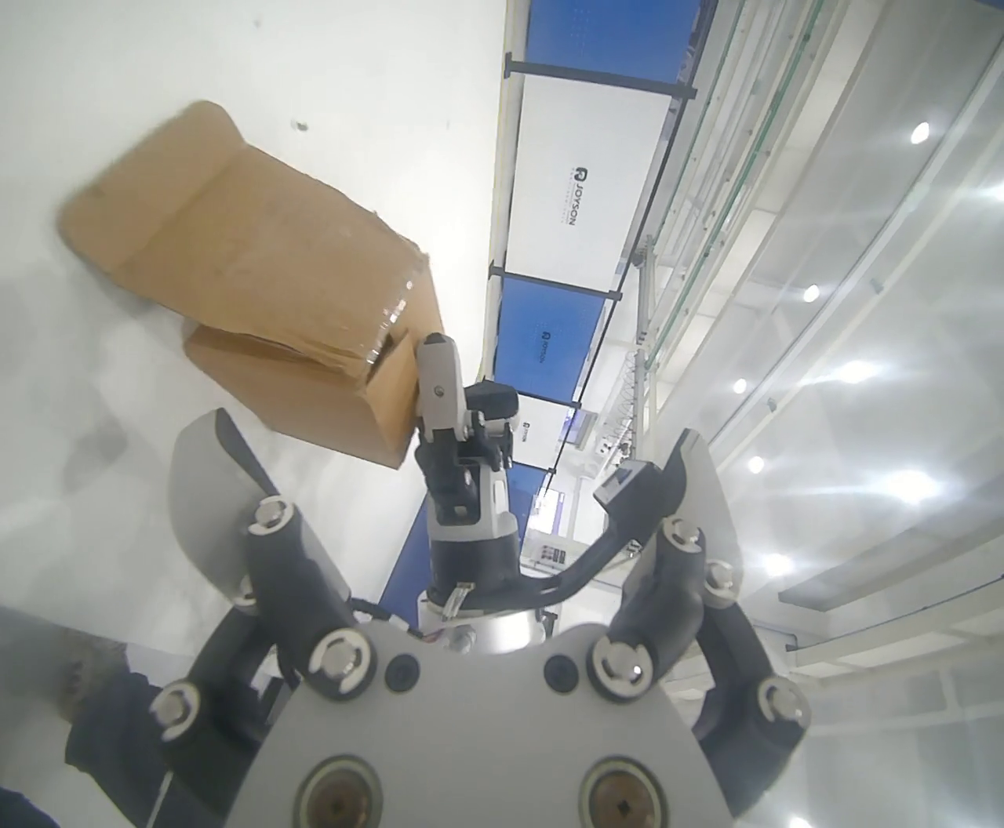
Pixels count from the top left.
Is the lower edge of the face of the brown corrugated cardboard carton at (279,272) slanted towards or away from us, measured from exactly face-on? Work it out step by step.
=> Normal (right, down, forward): [0.48, -0.26, -0.84]
Result: towards
